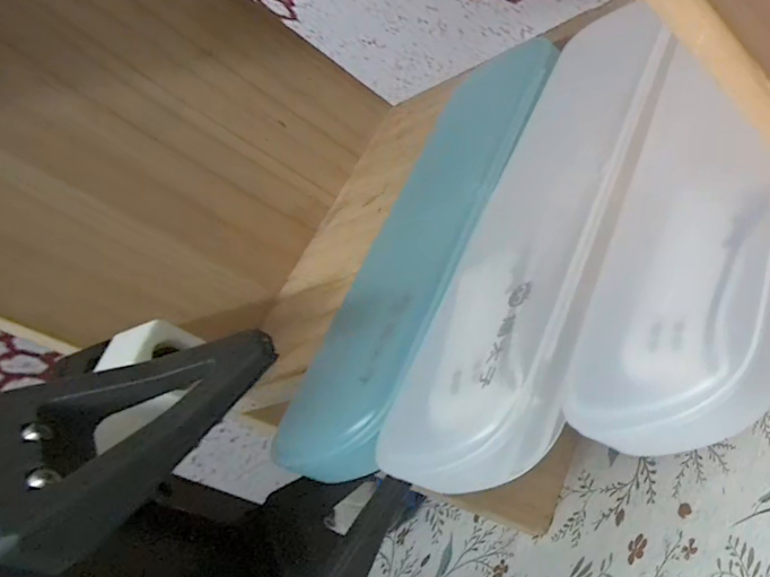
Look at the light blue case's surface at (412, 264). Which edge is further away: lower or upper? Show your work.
Normal (right, down, forward): (-0.77, -0.52, -0.36)
Result: upper

